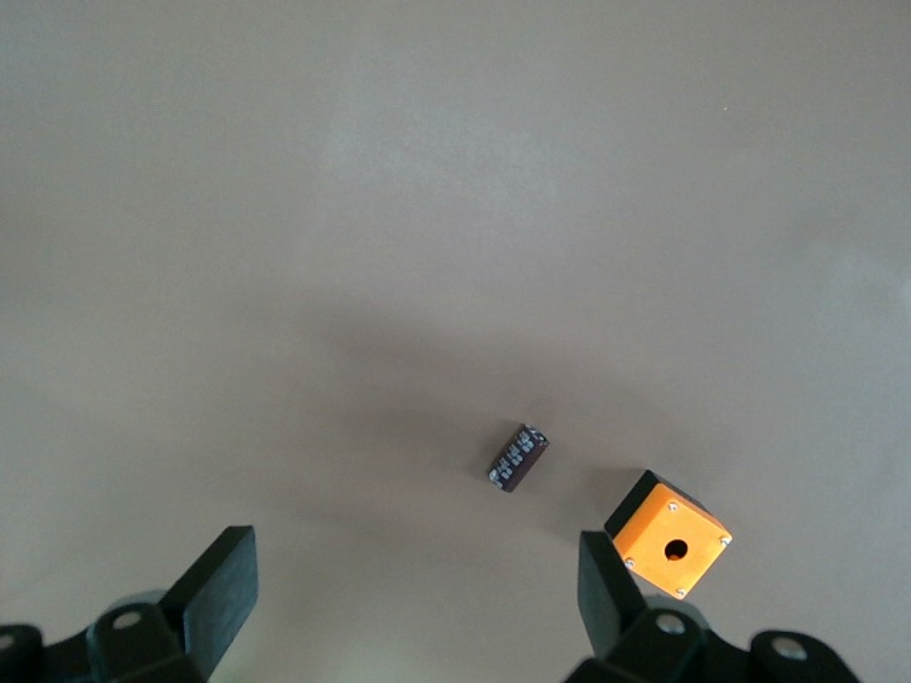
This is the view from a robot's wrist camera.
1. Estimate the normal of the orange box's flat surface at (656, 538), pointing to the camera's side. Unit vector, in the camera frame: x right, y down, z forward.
x=-0.01, y=0.17, z=-0.99
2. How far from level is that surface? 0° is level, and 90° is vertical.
1 deg.
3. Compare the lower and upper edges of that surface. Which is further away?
The lower edge.
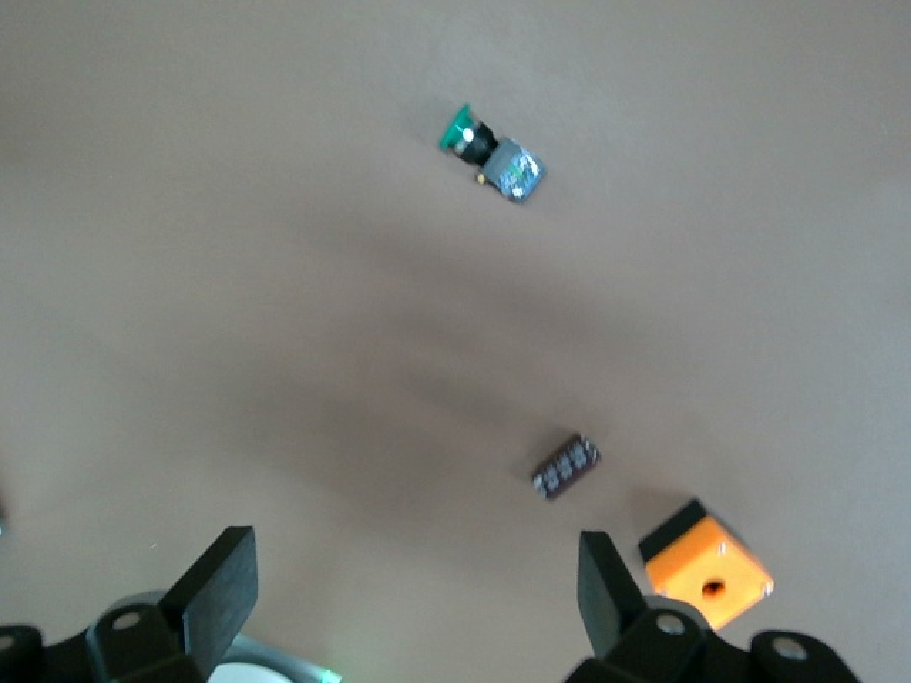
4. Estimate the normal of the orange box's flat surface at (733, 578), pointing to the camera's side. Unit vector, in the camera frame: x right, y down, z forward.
x=-0.05, y=0.29, z=-0.95
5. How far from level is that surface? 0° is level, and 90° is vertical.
1 deg.
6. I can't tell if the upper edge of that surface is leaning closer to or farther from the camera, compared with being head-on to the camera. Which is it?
Closer to the camera.
